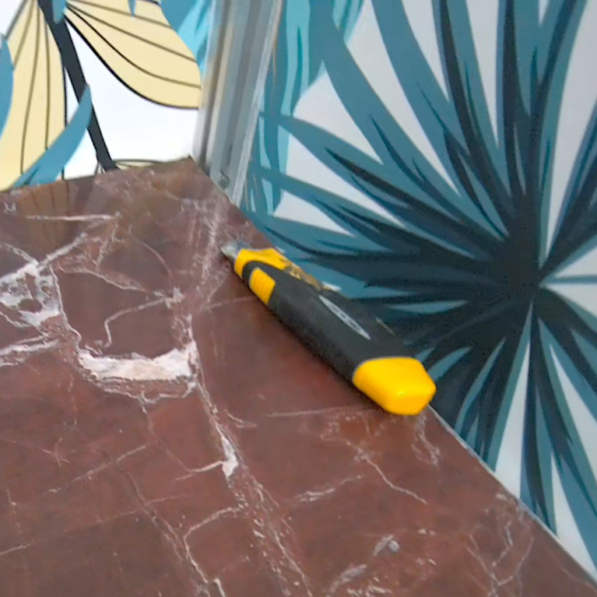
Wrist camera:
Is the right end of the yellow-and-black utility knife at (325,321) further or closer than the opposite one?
Closer

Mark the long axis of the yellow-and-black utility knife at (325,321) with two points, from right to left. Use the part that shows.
(427,407) and (230,241)

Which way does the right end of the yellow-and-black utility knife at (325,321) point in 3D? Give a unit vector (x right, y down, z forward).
x=0.65, y=0.54, z=-0.53

